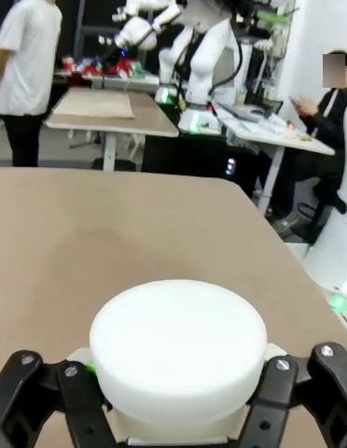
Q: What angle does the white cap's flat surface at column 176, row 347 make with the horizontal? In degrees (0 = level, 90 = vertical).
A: 9°
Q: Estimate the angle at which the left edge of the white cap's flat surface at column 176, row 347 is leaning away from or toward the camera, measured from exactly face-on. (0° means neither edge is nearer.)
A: 1° away
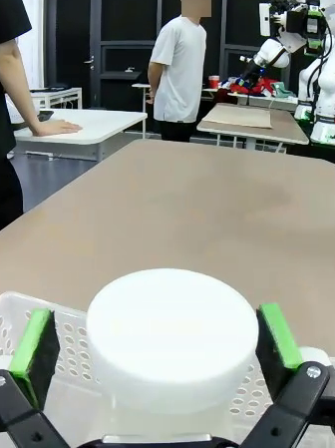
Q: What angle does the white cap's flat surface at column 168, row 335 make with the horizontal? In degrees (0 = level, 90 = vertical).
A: 3°
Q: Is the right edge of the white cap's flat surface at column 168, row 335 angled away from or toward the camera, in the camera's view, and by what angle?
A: 1° away
